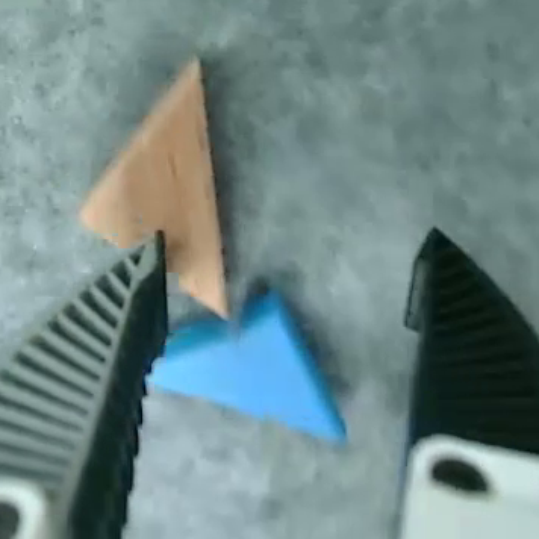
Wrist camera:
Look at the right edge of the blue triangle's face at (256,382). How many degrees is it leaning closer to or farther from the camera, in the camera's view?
farther by 3°
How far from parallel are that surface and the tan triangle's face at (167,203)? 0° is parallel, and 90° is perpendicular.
2°
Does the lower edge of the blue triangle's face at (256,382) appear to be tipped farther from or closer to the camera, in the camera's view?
farther
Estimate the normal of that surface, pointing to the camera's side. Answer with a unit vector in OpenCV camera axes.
x=0.05, y=0.56, z=-0.83
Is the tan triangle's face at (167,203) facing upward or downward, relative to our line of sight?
down
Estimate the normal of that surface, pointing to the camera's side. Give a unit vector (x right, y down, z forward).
x=0.05, y=0.58, z=-0.81
